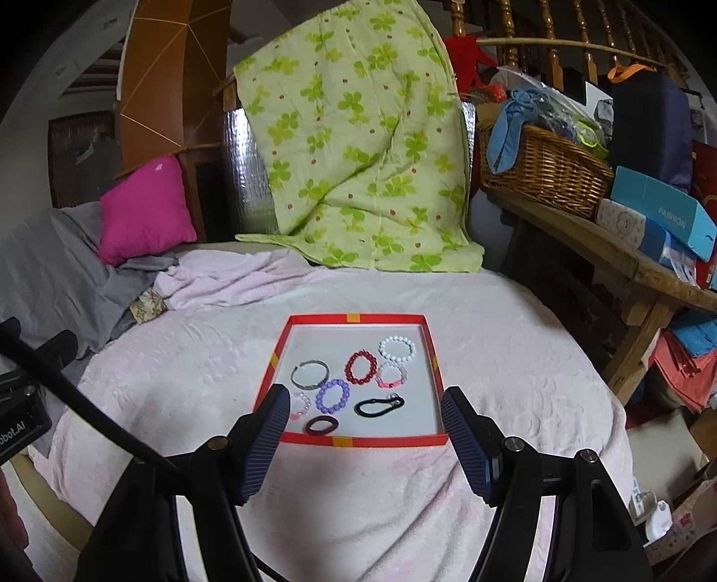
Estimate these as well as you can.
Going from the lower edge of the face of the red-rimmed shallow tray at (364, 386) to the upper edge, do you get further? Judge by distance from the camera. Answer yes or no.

yes

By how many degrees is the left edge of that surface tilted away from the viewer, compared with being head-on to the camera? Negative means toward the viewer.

0

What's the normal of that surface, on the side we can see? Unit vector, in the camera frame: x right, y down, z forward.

(-0.02, -0.86, -0.50)

